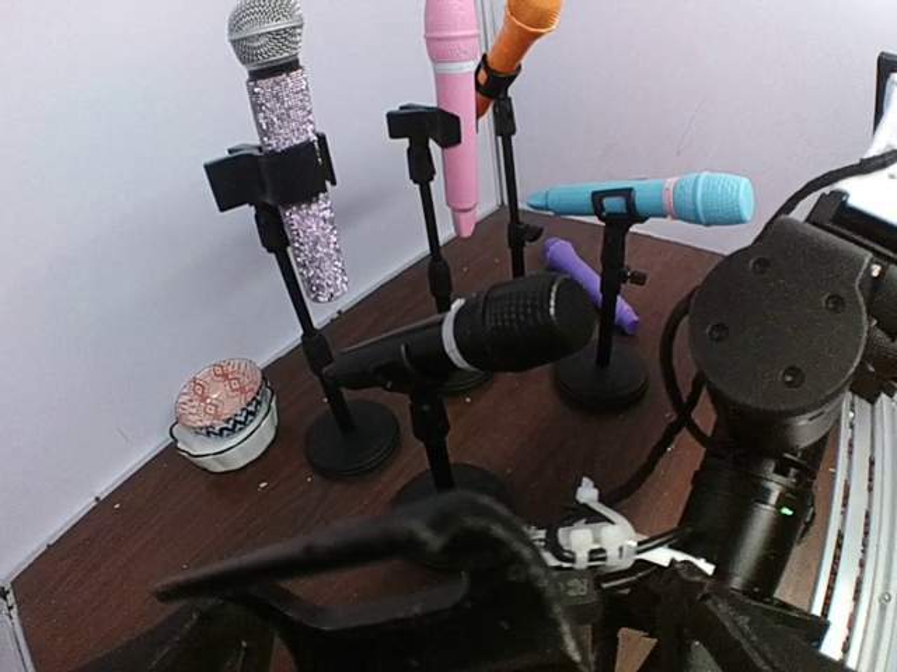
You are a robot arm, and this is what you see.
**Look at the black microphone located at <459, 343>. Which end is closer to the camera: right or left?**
right

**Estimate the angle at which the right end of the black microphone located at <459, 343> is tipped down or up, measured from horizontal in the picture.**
16 degrees up

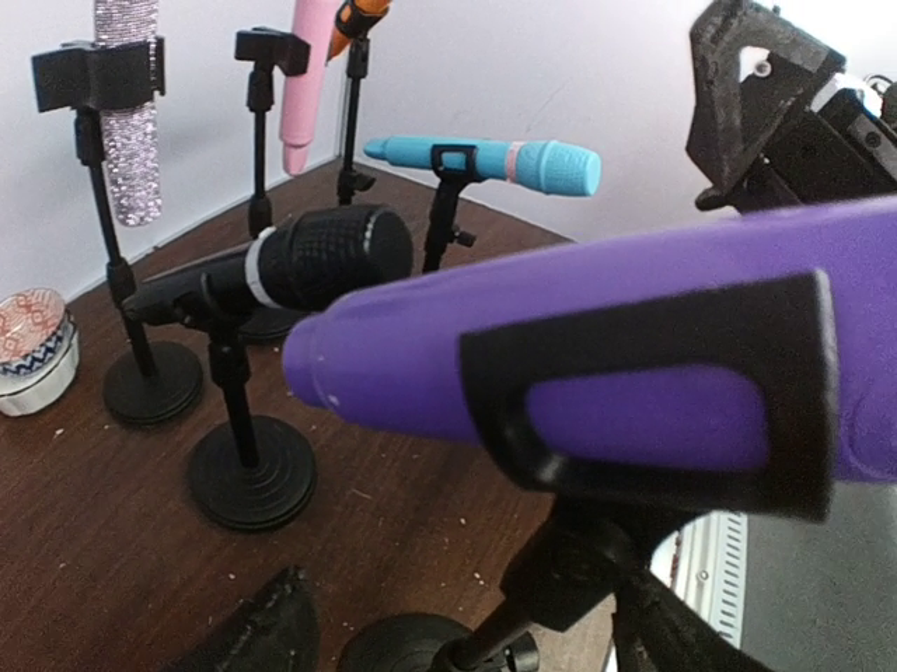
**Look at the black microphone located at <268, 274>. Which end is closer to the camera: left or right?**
right

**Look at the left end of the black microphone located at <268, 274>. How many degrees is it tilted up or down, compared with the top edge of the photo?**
17 degrees down

